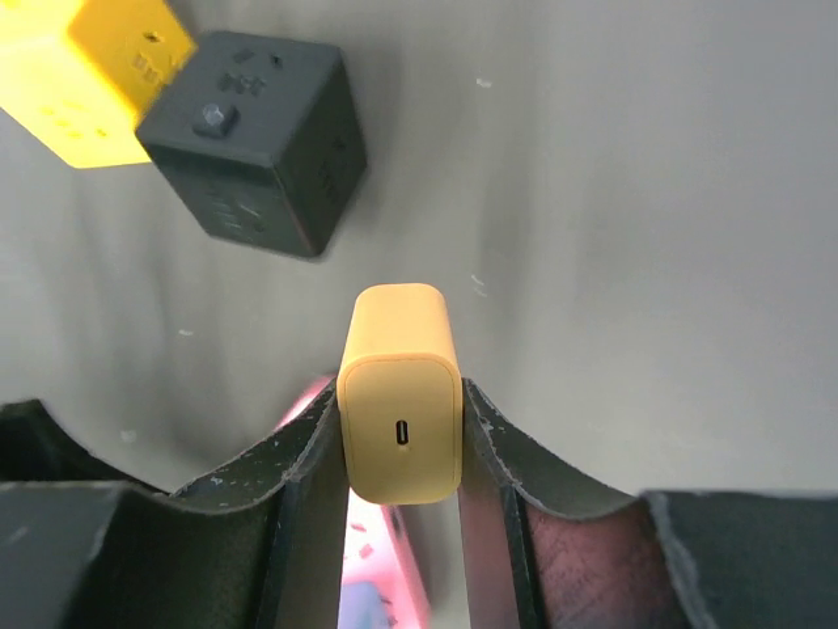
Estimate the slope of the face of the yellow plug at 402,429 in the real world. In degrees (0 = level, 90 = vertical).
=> 21°.
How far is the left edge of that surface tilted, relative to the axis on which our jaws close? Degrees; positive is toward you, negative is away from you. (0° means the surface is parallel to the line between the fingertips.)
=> 2
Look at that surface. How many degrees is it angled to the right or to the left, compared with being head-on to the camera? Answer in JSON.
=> {"direction": "right", "degrees": 2}
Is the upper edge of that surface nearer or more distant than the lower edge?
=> Nearer.
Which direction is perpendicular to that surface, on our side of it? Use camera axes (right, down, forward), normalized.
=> x=0.05, y=0.38, z=-0.92
